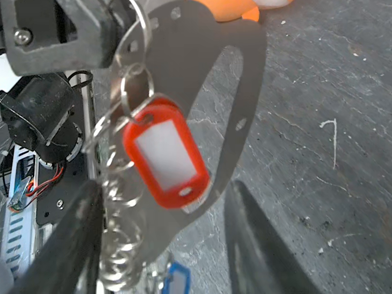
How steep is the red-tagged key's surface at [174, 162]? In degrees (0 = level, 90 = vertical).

55 deg

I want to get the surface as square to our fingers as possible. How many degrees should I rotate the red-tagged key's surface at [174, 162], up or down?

Turn it down by 24 deg

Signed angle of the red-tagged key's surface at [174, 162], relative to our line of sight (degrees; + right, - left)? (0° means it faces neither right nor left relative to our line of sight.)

2

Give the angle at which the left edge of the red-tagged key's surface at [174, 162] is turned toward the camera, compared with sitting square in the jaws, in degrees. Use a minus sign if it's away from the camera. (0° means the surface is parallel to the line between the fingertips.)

0

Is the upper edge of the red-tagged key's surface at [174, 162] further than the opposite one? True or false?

False

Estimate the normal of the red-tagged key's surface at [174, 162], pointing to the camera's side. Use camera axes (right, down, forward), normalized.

(0.10, 0.41, -0.91)

